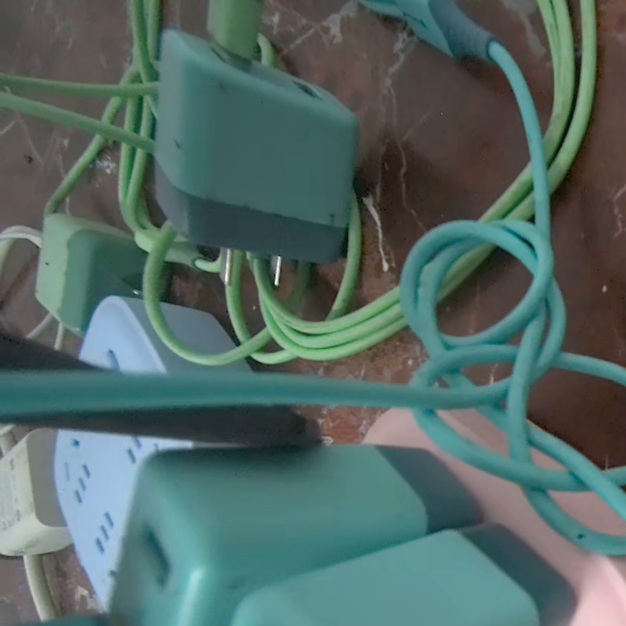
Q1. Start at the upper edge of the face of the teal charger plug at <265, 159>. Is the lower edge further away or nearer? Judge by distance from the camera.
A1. Further away.

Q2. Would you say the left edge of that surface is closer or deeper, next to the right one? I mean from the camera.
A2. Closer.

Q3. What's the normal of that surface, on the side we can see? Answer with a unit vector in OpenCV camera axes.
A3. (0.29, 0.46, -0.84)

